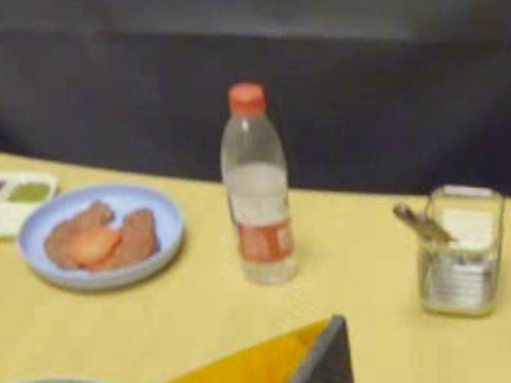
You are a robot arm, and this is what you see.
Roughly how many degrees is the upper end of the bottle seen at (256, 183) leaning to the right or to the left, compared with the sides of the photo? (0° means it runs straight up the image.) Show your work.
Ends: upper (247, 83); lower (271, 282)
Result: Left by 7°
